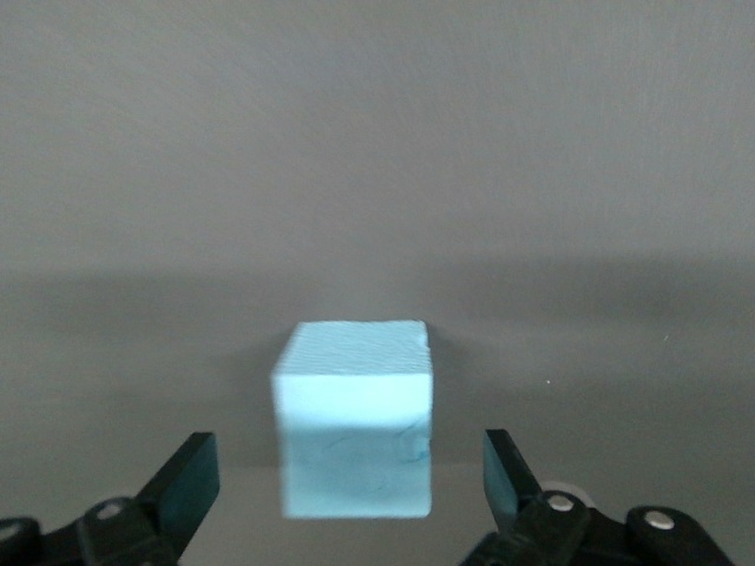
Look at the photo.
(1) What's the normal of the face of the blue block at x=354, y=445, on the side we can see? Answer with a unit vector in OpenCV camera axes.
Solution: x=-0.05, y=0.24, z=-0.97
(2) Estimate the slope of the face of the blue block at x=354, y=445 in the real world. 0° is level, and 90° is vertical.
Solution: 1 degree
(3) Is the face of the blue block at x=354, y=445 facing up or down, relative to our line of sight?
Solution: down
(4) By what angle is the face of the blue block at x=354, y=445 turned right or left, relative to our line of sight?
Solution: 7 degrees left
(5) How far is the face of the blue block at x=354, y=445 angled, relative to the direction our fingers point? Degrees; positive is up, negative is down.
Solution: -10
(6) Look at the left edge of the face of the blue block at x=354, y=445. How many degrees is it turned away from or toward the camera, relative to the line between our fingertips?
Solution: 3 degrees away
